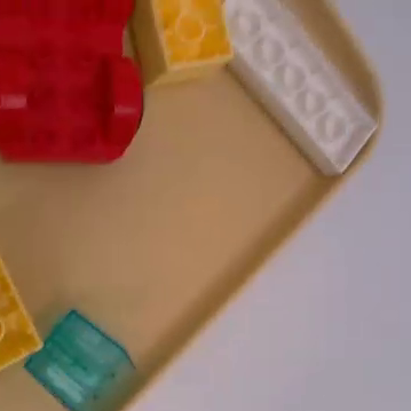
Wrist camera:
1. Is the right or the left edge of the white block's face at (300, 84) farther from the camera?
the right edge
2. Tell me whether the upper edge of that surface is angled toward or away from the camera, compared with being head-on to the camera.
away from the camera
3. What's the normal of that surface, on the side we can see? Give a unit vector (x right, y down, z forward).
[0.52, -0.11, -0.85]
